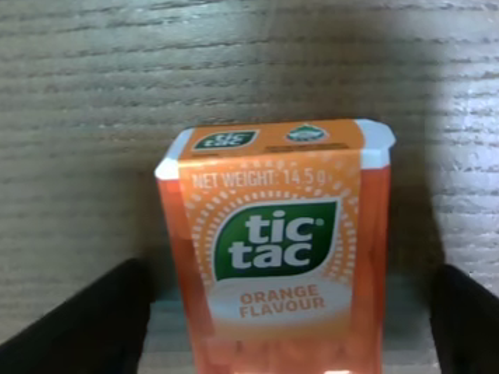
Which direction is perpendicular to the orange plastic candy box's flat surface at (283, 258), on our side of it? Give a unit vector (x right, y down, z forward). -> (-0.06, 0.48, -0.87)
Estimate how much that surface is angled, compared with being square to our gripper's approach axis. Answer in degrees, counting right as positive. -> 4
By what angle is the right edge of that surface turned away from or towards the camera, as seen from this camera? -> 0°.
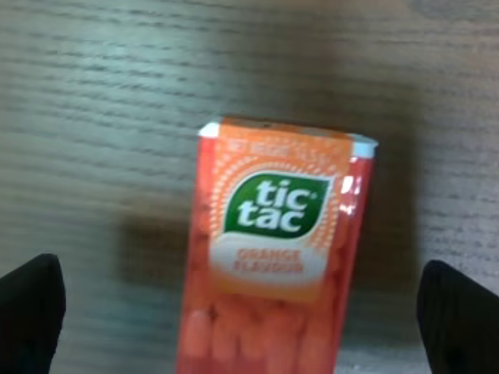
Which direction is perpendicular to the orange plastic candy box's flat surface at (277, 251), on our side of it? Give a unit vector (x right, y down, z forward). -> (-0.03, 0.27, -0.96)
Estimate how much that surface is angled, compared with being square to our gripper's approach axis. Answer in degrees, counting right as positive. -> 0
